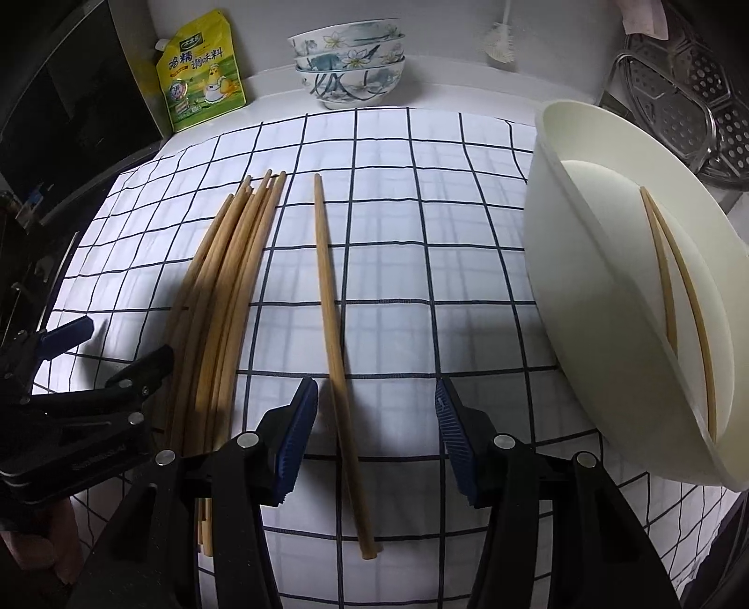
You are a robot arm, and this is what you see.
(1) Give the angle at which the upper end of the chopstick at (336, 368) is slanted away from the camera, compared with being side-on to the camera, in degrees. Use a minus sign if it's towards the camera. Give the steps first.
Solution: Ends: upper (318, 173); lower (369, 559)
Axis, lower to upper (right, down, forward): [-0.17, -0.87, 0.46]
Result: 27
